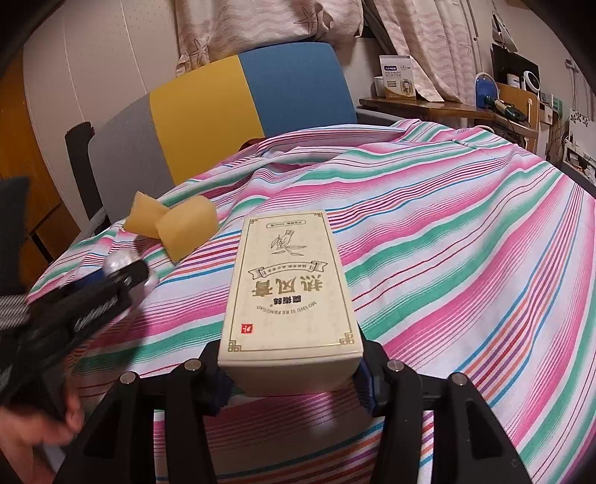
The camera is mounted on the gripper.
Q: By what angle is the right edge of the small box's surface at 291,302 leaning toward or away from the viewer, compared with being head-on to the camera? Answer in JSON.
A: {"direction": "toward", "degrees": 5}
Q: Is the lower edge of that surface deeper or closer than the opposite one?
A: closer
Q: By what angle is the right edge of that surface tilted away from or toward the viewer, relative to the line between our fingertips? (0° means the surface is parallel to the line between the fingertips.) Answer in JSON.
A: {"direction": "toward", "degrees": 4}
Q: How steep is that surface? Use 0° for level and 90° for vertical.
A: 7°
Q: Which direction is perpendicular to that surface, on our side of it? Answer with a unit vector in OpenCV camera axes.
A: [-0.05, -0.78, -0.62]
